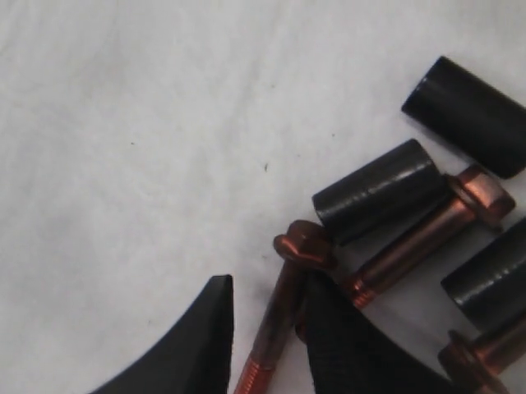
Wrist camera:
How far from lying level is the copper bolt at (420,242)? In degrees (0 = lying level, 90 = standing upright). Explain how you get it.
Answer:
Ends: left (349,297); right (497,182)
Axis, right to left (right, down, forward): [-0.70, 0.65, 0.29]
Up: [-0.26, 0.11, -0.96]
Result: 2 deg
